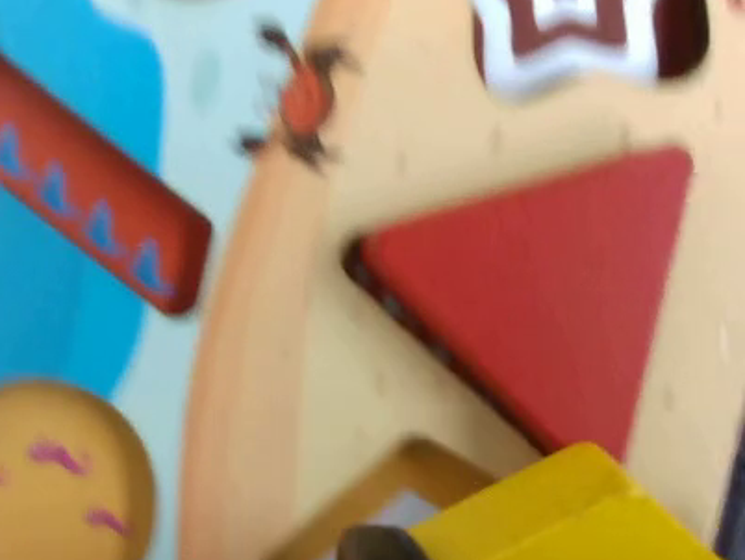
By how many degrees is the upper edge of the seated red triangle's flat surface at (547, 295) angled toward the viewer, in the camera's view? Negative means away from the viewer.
0
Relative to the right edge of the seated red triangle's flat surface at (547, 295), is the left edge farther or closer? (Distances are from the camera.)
closer
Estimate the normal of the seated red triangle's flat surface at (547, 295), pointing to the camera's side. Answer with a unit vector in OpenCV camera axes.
[0.15, -0.01, -0.99]
